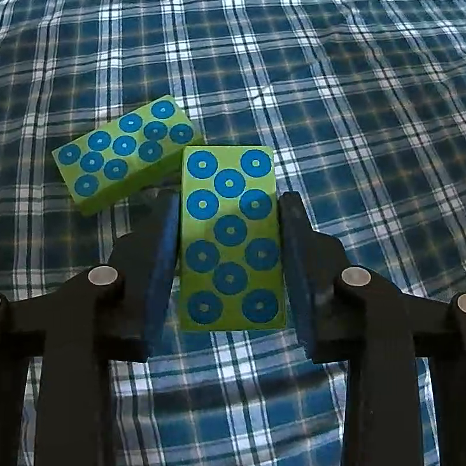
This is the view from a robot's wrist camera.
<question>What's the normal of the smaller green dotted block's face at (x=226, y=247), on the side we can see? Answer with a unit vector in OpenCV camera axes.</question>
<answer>[0.03, -0.22, -0.98]</answer>
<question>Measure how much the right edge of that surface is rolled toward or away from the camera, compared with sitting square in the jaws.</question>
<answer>0°</answer>
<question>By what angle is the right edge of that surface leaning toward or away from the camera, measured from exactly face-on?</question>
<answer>1° away</answer>
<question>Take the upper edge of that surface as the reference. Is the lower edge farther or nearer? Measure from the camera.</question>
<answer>Nearer</answer>
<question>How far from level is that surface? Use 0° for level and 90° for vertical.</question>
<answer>7°</answer>
